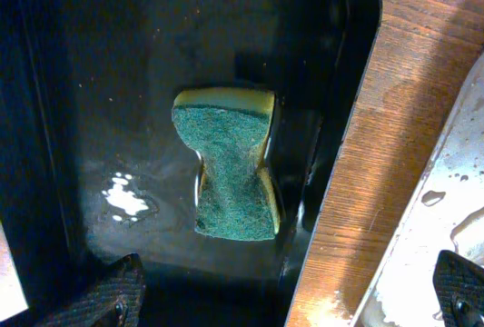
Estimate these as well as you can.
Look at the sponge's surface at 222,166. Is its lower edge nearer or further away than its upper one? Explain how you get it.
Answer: Normal (right, down, forward): (-0.20, 0.47, -0.86)
Result: further away
